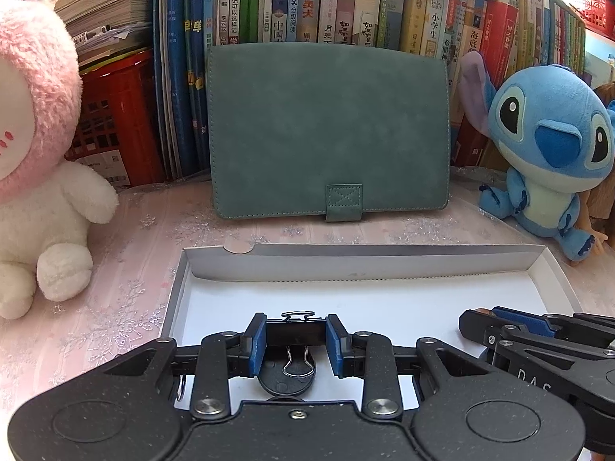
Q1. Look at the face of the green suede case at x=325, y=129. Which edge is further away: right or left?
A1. the right edge

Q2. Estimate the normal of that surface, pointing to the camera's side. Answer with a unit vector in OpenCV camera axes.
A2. x=0.15, y=0.25, z=-0.96

